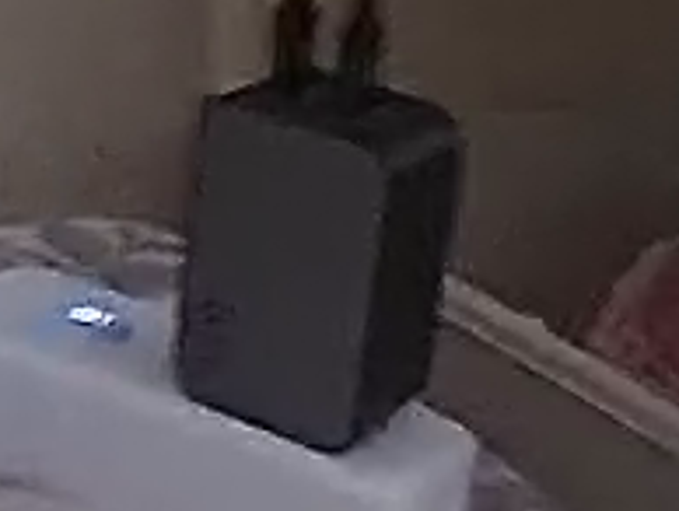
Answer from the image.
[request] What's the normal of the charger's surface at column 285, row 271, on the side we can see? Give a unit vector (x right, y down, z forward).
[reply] (-0.37, 0.31, -0.87)
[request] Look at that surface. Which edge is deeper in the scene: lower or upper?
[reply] lower
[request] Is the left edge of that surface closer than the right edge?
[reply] no
